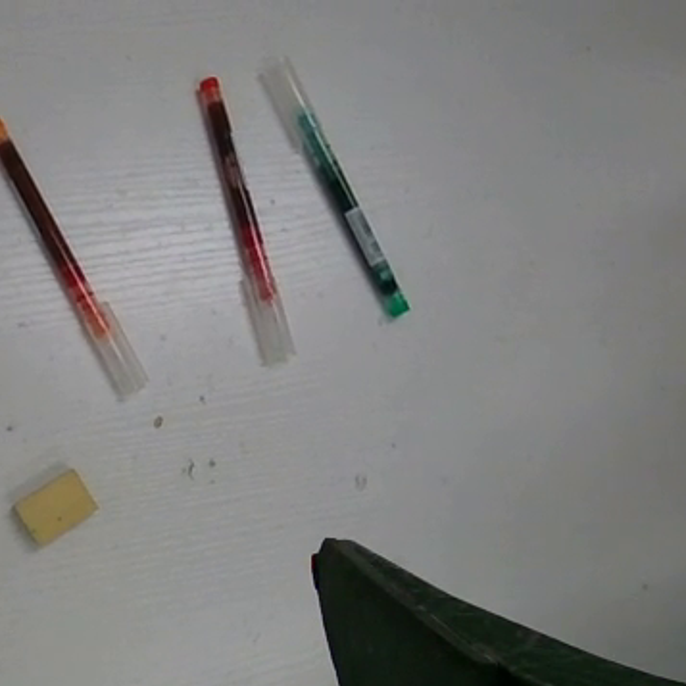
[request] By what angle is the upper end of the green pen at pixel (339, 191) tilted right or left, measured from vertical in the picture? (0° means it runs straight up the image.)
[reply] Left by 28°.
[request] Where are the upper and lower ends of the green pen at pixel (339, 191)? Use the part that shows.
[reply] (270, 62) and (403, 314)
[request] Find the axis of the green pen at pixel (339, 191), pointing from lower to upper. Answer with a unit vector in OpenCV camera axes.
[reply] (-0.47, -0.88, 0.02)
